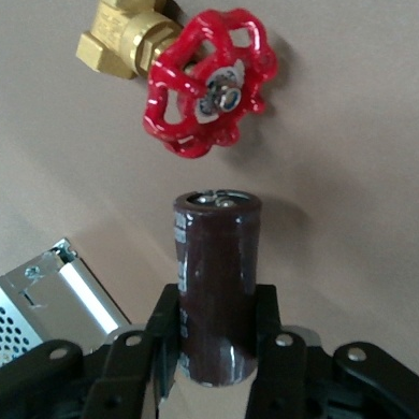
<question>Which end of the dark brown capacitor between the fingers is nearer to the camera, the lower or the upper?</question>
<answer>upper</answer>
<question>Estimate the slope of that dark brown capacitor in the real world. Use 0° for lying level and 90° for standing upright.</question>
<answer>8°</answer>
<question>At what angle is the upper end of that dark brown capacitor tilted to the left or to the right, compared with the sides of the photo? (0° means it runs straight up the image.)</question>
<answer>left by 1°</answer>
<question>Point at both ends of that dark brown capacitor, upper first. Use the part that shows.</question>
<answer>column 216, row 190 and column 218, row 386</answer>
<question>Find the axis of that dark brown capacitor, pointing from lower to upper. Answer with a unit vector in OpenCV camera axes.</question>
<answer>x=-0.01, y=-0.97, z=-0.23</answer>
